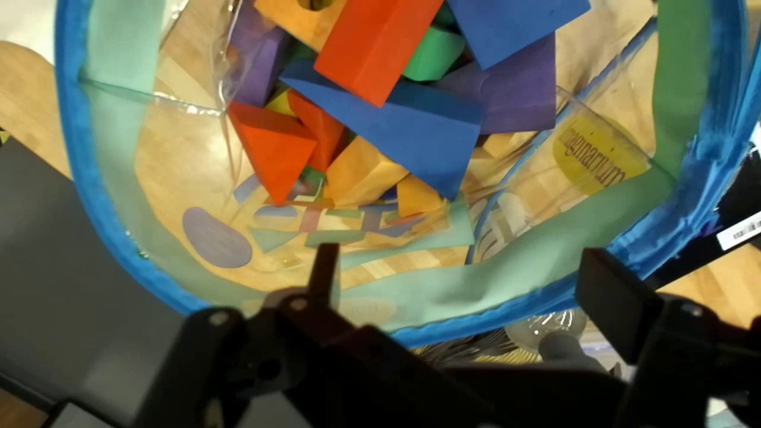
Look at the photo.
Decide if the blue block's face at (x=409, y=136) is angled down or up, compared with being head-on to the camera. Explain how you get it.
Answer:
Normal (right, down, forward): (-0.25, 0.58, -0.77)
Result: down
